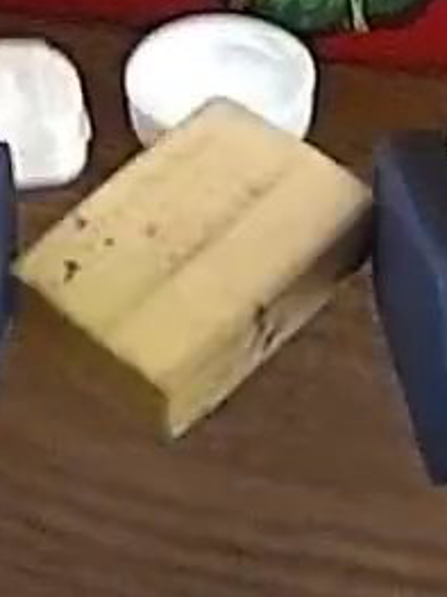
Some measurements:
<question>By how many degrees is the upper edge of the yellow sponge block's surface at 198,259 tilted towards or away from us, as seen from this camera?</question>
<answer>Away from us by 43 degrees.</answer>
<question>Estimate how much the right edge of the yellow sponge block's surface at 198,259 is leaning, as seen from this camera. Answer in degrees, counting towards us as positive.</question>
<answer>-3</answer>
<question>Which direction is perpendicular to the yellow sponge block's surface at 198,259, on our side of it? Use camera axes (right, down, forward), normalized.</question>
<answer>x=0.04, y=-0.66, z=-0.75</answer>
